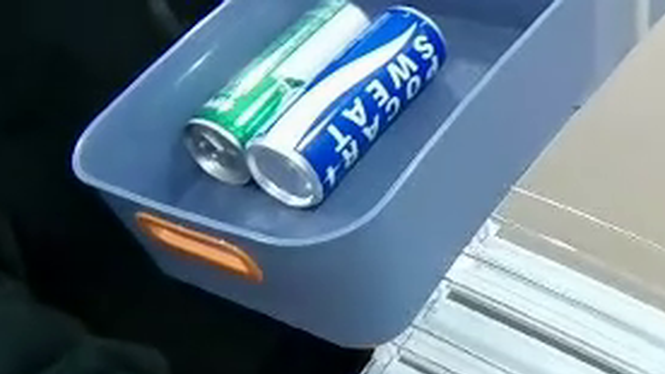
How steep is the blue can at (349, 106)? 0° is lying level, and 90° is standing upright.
2°

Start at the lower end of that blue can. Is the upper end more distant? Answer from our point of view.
yes

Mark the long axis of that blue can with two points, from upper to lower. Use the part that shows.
(434, 24) and (267, 192)

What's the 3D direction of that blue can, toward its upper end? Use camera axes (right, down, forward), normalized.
[0.58, -0.66, 0.48]

